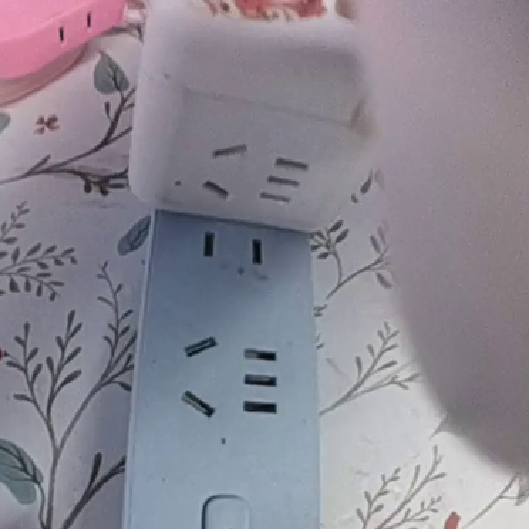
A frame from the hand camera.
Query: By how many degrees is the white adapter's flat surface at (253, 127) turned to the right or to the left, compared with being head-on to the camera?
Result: 2° to the right.
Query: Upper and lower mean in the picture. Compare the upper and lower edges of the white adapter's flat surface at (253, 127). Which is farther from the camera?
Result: The lower edge.
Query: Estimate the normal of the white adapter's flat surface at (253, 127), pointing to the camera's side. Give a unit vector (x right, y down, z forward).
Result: (0.03, 0.86, -0.51)
